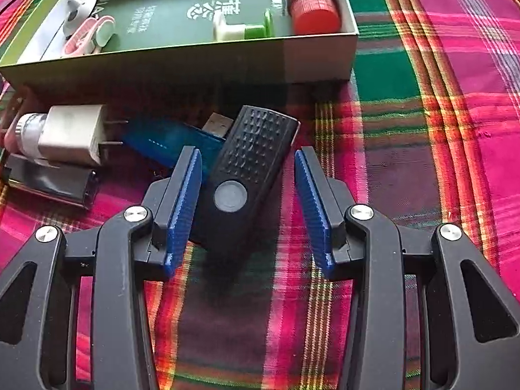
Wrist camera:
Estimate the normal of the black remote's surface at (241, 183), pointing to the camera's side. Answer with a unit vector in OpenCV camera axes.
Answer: x=-0.10, y=-0.29, z=-0.95
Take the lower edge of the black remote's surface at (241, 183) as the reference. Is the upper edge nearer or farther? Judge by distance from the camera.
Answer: Farther
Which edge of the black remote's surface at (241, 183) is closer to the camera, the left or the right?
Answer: Right
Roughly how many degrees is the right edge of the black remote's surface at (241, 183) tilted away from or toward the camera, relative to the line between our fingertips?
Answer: 8° toward
